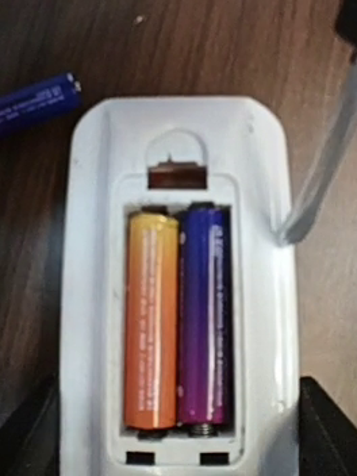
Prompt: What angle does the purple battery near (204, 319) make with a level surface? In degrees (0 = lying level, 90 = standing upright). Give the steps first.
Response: Ends: upper (204, 204); lower (204, 433)
Axis, lower to upper (right, down, forward): [0.01, -0.98, 0.21]
Up: [0.07, -0.08, -0.99]
Result: 7°

